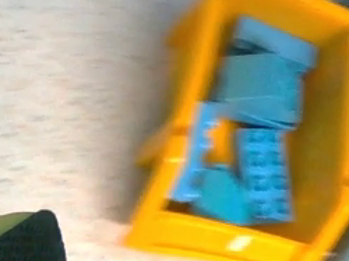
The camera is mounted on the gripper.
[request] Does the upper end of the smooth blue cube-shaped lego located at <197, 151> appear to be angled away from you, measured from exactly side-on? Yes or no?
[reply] yes
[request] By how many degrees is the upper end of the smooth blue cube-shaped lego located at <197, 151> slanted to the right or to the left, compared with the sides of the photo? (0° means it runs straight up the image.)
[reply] 15° right
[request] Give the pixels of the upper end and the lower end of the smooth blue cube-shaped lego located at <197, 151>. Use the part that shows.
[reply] <210, 102> and <183, 202>
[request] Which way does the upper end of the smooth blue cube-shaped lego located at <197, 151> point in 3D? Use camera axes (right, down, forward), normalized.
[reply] (0.26, -0.91, 0.33)
